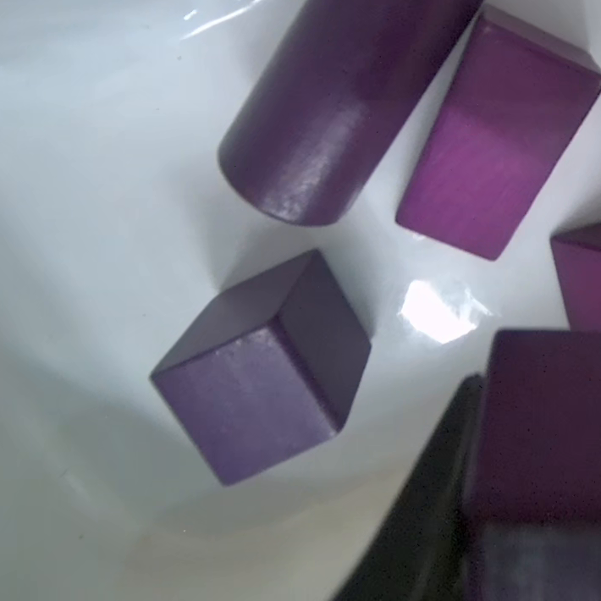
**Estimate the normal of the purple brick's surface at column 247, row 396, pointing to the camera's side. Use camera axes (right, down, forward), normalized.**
x=-0.28, y=0.52, z=-0.81

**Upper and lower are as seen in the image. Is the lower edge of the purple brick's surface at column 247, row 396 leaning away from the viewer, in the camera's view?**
yes

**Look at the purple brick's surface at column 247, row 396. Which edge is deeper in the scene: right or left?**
the left edge

